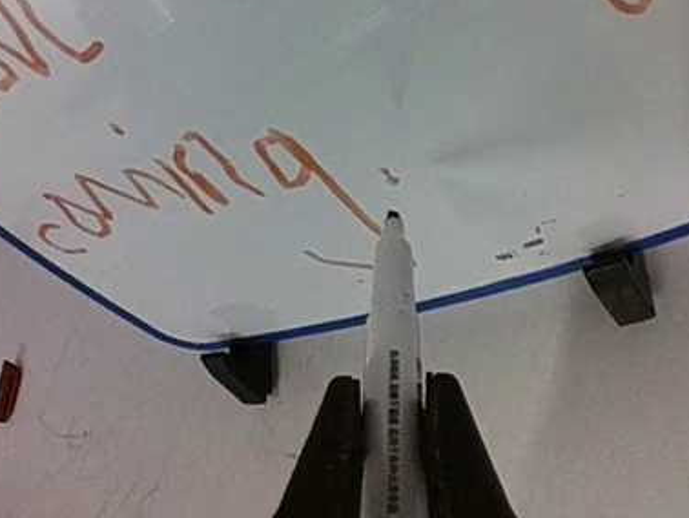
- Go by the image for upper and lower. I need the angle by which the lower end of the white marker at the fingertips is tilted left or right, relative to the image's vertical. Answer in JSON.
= {"direction": "left", "degrees": 1}
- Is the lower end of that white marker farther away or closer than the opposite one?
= closer
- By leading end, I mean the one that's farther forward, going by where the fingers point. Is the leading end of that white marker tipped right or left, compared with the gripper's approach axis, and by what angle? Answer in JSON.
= {"direction": "none", "degrees": 0}
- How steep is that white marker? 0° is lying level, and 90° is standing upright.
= 36°
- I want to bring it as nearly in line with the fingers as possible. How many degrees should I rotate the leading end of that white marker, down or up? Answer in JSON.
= {"turn": "up", "degrees": 10}
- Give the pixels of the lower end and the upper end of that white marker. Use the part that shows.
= [391, 517] and [394, 212]
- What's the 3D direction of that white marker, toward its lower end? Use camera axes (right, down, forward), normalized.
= [-0.08, 0.53, -0.84]
